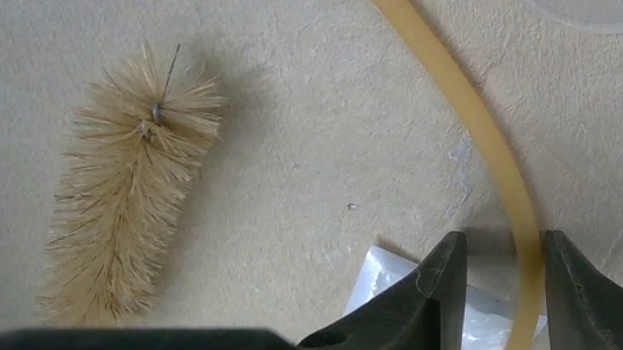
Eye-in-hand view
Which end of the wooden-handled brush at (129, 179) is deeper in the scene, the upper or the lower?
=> lower
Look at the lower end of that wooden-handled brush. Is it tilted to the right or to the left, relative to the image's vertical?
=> left
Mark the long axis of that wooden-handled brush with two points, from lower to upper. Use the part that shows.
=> (76, 326) and (177, 45)
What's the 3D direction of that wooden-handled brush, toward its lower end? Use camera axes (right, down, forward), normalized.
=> x=-0.38, y=0.83, z=0.42
